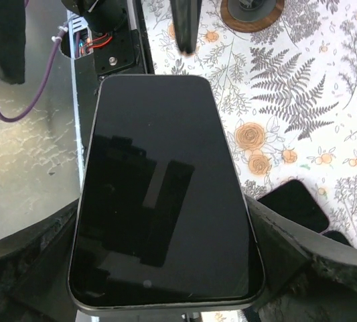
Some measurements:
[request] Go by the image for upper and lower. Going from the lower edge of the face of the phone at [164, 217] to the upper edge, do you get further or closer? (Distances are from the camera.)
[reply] Further
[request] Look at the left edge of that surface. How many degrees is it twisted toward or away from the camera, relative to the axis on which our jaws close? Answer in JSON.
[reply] {"direction": "toward", "degrees": 2}
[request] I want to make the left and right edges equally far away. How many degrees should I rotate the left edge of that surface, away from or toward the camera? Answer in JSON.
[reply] {"turn": "away", "degrees": 1}
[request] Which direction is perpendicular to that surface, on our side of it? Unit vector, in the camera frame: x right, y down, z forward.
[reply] x=0.06, y=-0.66, z=-0.75
